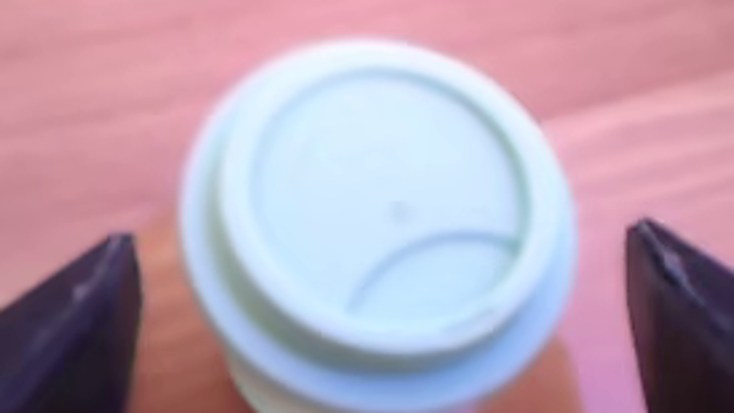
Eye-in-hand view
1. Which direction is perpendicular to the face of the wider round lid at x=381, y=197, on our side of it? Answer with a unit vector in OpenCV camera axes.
(0.14, -0.39, -0.91)
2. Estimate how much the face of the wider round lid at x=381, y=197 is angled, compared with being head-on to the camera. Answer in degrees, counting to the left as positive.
-9
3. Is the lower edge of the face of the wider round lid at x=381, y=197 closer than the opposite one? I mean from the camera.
yes
